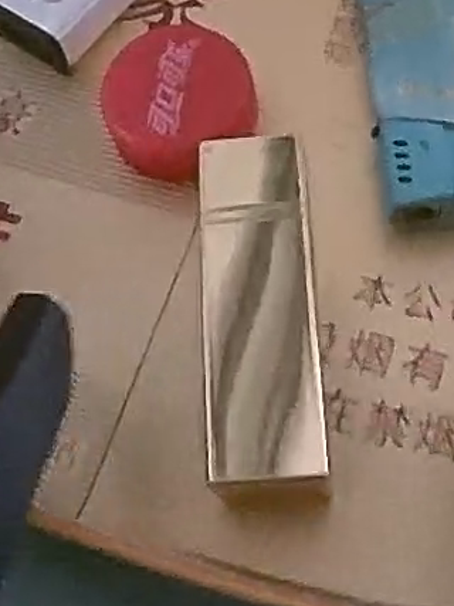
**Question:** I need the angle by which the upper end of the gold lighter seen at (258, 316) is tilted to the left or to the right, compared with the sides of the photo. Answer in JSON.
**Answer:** {"direction": "left", "degrees": 3}

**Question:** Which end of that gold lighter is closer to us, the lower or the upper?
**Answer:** The lower end

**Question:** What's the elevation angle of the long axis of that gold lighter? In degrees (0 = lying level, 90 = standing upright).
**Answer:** 1°

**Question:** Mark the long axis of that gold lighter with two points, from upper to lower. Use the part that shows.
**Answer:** (248, 138) and (269, 493)

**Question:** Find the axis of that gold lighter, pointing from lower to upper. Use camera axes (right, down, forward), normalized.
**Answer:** [-0.03, -0.92, 0.39]

